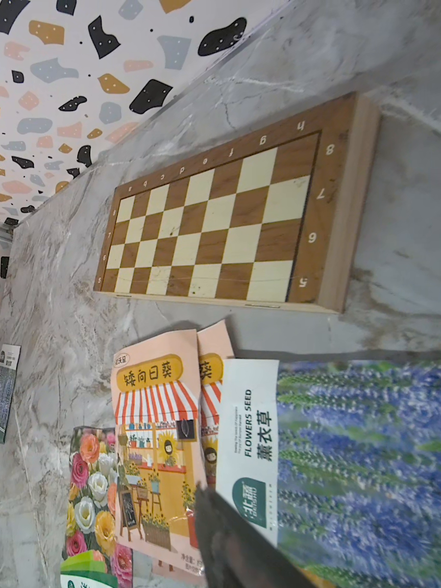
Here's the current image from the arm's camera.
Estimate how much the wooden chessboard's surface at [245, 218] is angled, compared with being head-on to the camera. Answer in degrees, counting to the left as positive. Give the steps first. Normal (right, down, forward): [-0.61, -0.23, -0.76]
Result: 38
